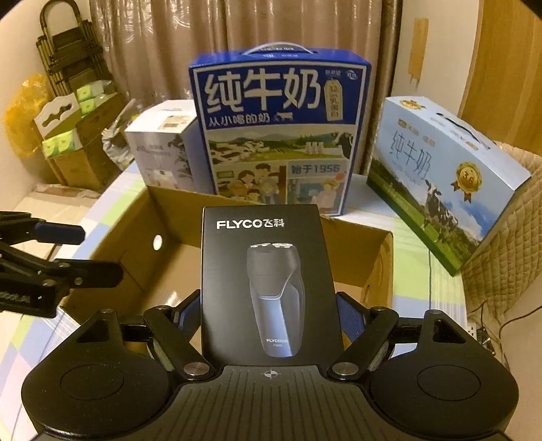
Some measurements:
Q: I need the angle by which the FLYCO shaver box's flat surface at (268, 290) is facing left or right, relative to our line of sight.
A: 3° right
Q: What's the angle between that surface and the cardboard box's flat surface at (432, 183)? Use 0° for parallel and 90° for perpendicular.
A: 90°
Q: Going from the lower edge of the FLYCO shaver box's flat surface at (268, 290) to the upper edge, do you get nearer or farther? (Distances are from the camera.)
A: farther
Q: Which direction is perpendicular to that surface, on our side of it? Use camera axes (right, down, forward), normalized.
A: (0.06, -0.54, -0.84)
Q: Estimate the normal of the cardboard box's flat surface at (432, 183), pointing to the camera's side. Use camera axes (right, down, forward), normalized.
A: (-0.92, 0.30, -0.26)
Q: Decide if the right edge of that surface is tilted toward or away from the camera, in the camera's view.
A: toward
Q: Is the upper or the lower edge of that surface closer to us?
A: upper
